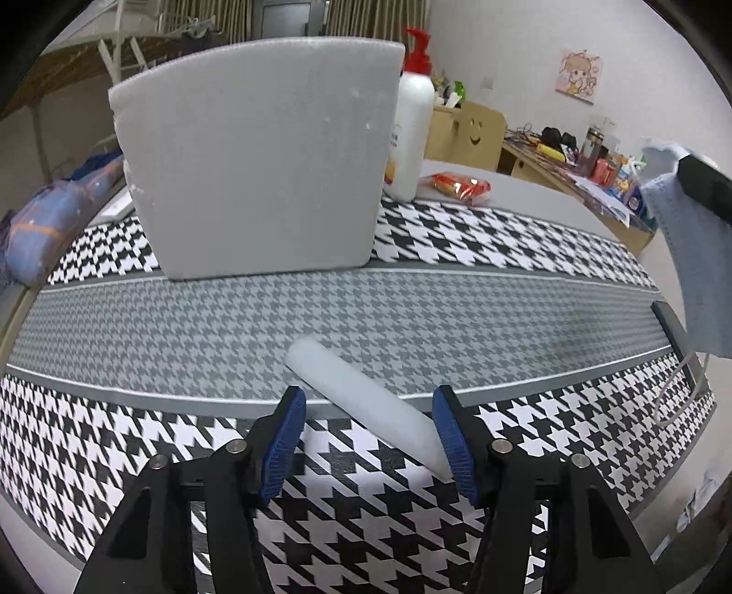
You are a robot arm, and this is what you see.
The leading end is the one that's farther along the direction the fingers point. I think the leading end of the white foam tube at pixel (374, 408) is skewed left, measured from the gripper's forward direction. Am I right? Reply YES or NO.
YES
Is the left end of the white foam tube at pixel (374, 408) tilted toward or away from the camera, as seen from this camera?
Away
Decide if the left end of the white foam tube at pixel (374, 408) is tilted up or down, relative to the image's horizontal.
Up
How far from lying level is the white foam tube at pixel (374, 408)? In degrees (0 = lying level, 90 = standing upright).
1°
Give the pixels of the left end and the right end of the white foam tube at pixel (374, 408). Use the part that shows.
(293, 343) and (459, 467)
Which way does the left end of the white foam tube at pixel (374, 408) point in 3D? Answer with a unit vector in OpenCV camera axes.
[-0.78, -0.49, 0.39]
